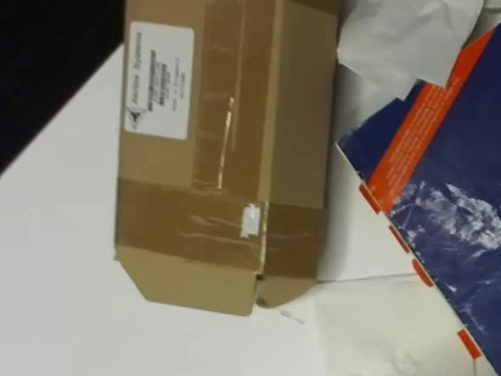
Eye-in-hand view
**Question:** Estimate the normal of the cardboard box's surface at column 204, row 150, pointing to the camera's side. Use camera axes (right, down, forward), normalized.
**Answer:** x=-0.53, y=-0.04, z=-0.85

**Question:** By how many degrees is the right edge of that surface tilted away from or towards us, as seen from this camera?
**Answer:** 35° towards.

